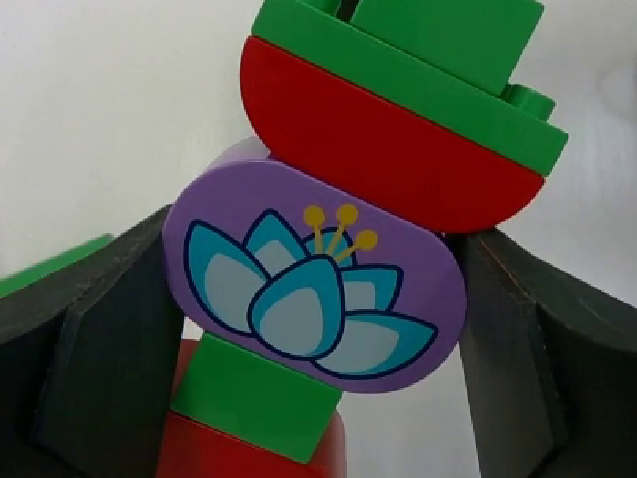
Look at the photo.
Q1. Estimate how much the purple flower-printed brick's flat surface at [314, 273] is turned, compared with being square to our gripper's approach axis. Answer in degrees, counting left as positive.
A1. 0

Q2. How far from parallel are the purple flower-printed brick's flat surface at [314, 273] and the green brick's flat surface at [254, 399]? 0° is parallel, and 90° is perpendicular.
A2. 5 degrees

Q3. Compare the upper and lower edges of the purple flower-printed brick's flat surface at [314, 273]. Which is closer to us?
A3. The upper edge

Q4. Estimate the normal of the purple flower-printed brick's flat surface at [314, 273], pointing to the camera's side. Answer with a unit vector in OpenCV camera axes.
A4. [-0.04, 0.38, -0.92]

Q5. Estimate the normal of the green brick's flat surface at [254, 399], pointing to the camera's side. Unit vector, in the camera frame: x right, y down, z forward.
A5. [-0.06, 0.30, -0.95]

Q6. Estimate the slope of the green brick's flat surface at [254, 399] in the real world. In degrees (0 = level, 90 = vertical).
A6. 33 degrees

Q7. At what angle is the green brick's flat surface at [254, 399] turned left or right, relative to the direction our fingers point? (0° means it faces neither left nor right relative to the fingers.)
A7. Left by 1 degree

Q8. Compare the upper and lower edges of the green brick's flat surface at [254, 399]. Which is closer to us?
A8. The upper edge

